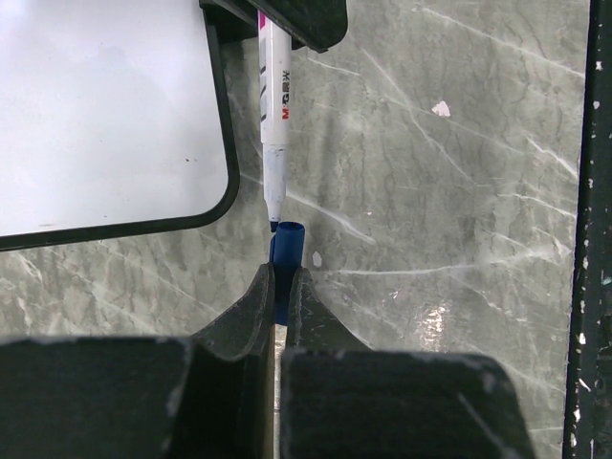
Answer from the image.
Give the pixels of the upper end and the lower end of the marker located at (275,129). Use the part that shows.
(274,13) and (275,231)
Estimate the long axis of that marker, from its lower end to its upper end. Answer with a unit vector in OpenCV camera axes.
(0.03, -0.89, -0.46)
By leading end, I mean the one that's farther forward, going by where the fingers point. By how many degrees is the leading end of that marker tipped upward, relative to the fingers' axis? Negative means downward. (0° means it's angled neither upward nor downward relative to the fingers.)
67
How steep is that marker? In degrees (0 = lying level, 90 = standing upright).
30°.
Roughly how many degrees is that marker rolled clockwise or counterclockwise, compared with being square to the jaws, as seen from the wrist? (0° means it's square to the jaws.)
Clockwise by 1°.
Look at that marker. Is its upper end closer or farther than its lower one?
Closer.
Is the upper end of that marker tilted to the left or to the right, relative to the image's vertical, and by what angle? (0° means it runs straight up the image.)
0°.
